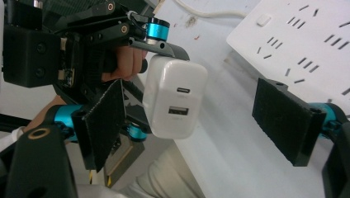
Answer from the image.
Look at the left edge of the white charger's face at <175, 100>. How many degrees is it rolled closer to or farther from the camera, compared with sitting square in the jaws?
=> closer by 8 deg
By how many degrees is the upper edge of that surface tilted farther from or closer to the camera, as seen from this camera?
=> closer by 18 deg
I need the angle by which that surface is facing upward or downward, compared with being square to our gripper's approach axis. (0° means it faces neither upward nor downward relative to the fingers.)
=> up by 1 deg
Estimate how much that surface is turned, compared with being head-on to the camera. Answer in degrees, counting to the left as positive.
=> -8
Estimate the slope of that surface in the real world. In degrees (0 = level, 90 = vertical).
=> 66 deg
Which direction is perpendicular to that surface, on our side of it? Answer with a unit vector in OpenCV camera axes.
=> [0.14, 0.30, -0.94]
